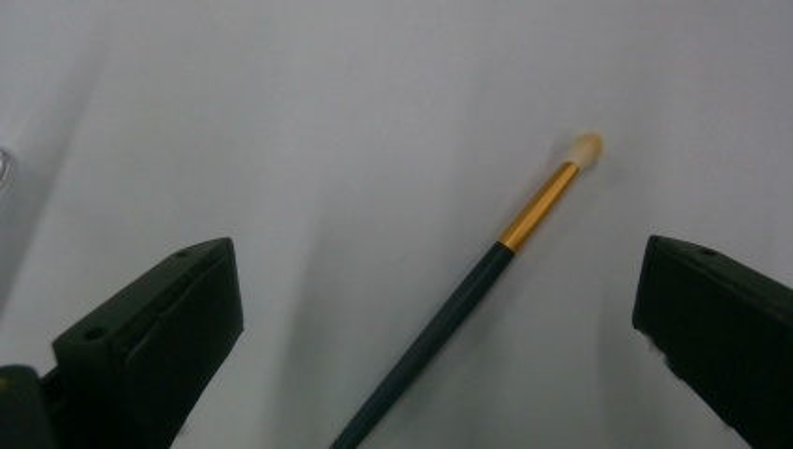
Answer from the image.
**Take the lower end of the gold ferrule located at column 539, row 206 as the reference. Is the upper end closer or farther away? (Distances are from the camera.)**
Farther away

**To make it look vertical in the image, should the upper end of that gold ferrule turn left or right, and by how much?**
Turn it left by 39°

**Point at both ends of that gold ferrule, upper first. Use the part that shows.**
column 574, row 163 and column 506, row 246

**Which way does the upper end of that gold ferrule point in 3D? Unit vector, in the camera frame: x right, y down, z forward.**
x=0.66, y=-0.74, z=0.13

